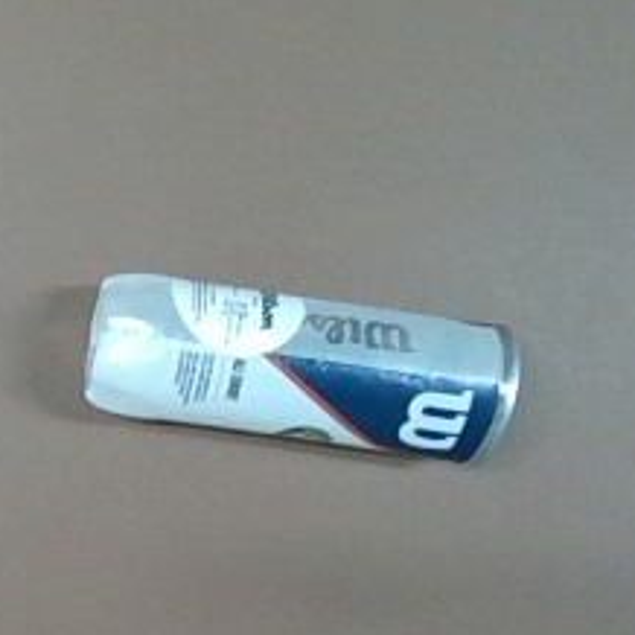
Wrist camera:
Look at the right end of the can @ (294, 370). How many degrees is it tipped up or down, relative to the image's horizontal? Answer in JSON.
{"direction": "down", "degrees": 9}
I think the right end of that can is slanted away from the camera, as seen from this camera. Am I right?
Yes
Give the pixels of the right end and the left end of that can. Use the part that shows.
(514, 406) and (90, 336)
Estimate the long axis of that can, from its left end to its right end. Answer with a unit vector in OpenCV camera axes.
(0.96, 0.18, 0.23)
